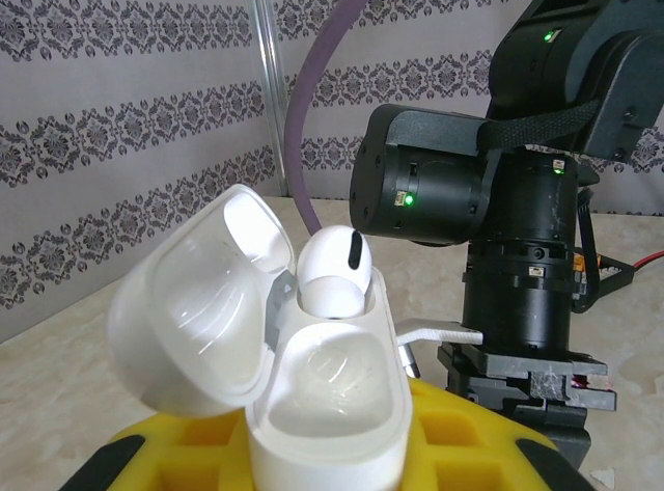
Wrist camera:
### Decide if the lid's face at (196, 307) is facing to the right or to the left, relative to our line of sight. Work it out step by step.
Normal (right, down, forward): [0.79, -0.54, -0.31]
Result: right

